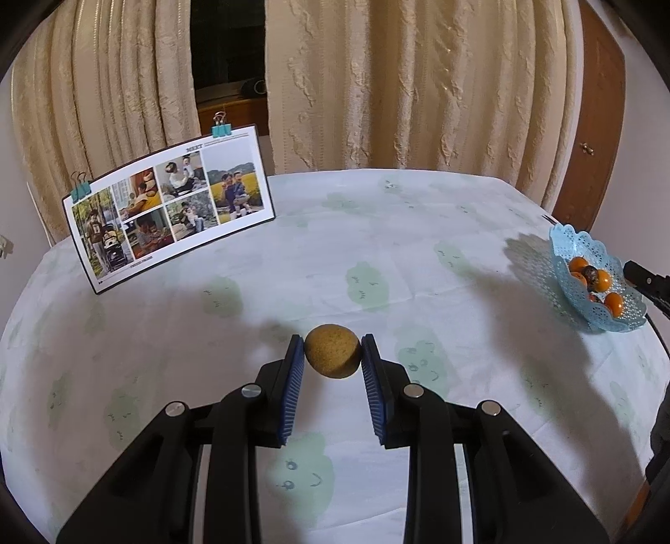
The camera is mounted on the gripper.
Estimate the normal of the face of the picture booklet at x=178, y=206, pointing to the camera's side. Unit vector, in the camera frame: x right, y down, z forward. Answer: x=0.55, y=0.30, z=-0.78
